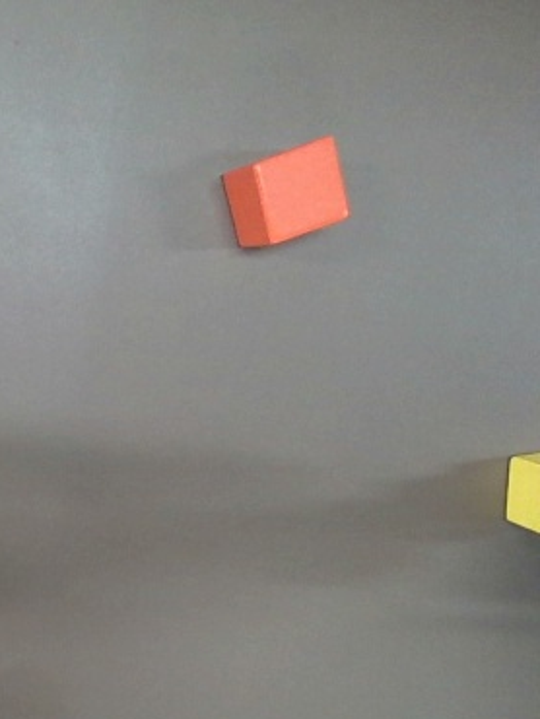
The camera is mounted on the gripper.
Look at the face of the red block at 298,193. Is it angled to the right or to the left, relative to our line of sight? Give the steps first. Normal (right, down, forward): x=0.44, y=0.12, z=-0.89
Result: Right
